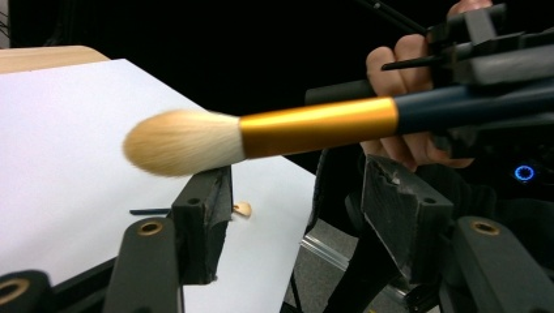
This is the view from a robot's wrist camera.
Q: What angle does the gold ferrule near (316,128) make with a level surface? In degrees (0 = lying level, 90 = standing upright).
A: 37 degrees
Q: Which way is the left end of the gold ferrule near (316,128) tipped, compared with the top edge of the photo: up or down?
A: down
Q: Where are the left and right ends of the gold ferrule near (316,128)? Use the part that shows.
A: (242,141) and (397,116)
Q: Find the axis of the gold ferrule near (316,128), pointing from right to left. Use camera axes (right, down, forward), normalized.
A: [-0.98, 0.15, 0.10]
